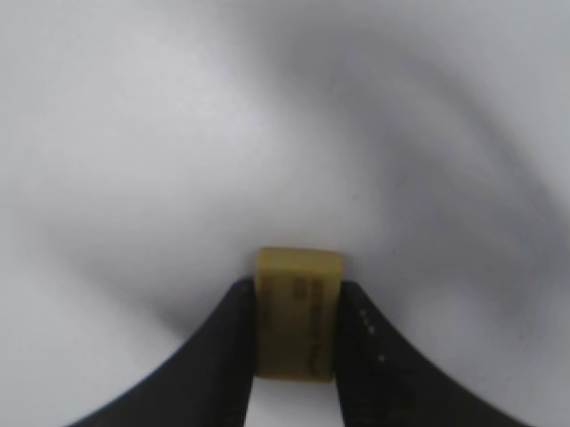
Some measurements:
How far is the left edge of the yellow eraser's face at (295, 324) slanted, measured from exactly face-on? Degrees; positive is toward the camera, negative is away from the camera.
-3
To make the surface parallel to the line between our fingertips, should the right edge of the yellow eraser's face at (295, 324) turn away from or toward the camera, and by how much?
turn it 3 degrees away from the camera
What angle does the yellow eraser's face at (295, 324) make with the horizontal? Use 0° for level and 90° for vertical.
1 degree
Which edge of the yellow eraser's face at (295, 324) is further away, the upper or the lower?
lower
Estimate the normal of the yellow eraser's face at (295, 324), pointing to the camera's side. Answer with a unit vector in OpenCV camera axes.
[-0.06, 0.32, -0.94]
